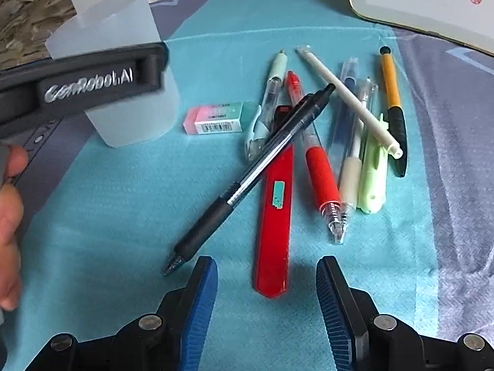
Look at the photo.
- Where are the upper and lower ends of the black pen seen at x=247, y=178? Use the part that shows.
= x=332, y=84 and x=163, y=275
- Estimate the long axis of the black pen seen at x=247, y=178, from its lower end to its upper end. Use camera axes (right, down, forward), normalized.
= (0.64, -0.73, 0.25)
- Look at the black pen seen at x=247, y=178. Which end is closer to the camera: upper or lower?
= the lower end
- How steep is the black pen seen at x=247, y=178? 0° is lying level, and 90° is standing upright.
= 7°
